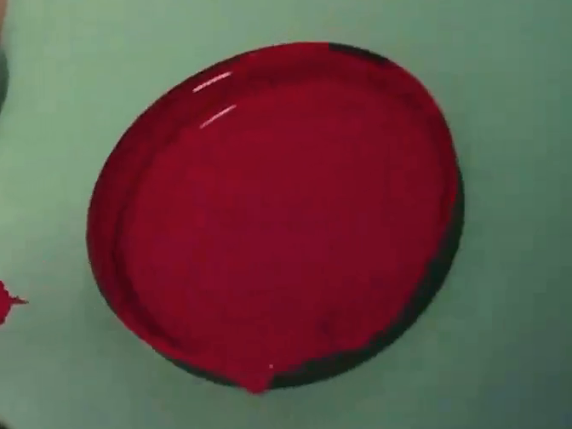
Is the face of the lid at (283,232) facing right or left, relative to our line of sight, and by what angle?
22 degrees left

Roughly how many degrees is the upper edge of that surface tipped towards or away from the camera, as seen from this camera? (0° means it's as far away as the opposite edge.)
32 degrees away

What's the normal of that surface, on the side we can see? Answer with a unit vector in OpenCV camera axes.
(-0.32, -0.51, -0.80)

